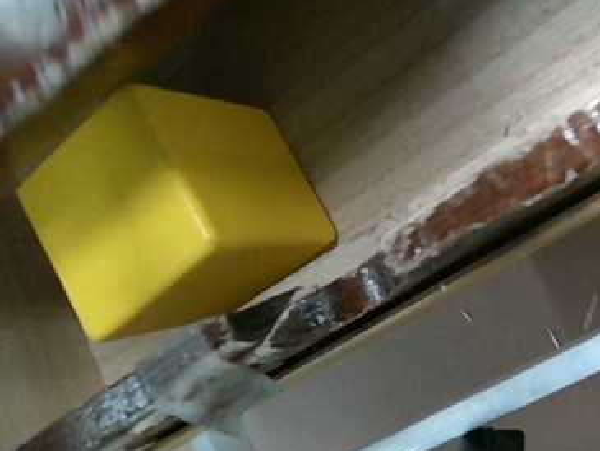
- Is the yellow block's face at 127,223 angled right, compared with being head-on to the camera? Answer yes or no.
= No
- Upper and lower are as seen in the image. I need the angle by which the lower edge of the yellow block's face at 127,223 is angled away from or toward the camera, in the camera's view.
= Away by 12°
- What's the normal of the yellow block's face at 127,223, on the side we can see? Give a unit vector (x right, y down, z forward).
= [-0.57, 0.15, -0.81]
